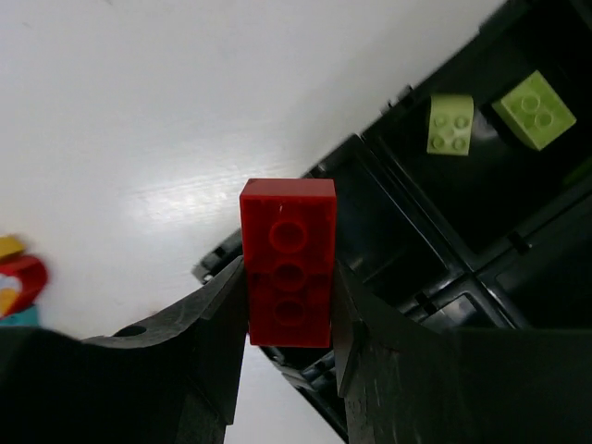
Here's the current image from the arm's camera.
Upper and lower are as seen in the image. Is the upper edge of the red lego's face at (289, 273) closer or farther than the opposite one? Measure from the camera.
Closer.
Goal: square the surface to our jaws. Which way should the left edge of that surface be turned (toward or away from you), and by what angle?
0°.
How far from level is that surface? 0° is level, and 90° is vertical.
11°.
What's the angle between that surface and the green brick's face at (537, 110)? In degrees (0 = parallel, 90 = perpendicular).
13°.
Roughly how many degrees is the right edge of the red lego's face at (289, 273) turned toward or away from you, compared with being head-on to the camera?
2° toward me.
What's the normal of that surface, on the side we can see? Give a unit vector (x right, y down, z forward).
[-0.02, 0.34, -0.94]
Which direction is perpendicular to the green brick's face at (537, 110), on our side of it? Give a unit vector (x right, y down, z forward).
[-0.17, 0.16, -0.97]
